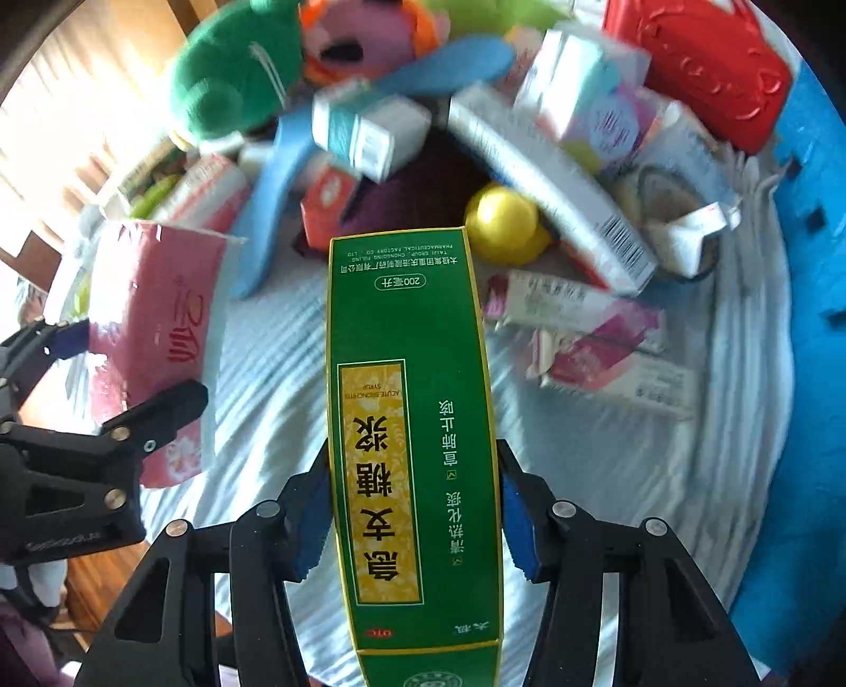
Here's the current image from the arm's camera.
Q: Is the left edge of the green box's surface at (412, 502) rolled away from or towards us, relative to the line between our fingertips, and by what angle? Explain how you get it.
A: Normal (right, down, forward): (-0.01, -0.33, -0.94)
Line between the fingertips: (1.00, 0.00, 0.01)
Result: Away by 1 degree
